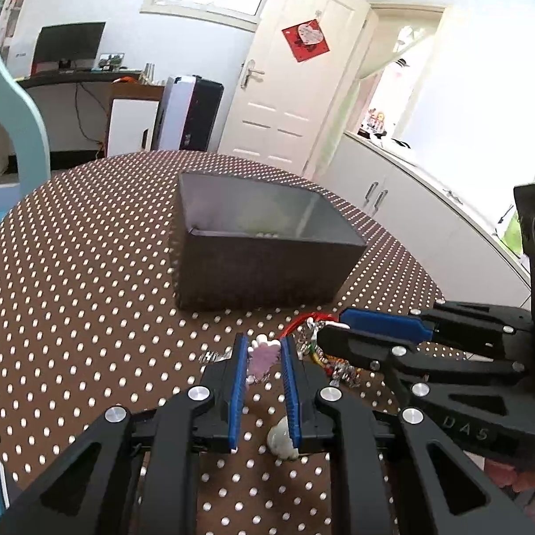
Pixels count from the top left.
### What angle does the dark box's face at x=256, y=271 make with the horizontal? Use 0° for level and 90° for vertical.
89°

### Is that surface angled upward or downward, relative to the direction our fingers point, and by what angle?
31° downward

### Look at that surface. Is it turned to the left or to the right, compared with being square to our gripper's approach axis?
To the right

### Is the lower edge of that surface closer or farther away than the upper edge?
Farther away

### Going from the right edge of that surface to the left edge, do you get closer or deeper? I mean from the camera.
Closer

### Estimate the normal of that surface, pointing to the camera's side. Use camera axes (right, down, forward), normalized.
[0.32, 0.68, -0.66]

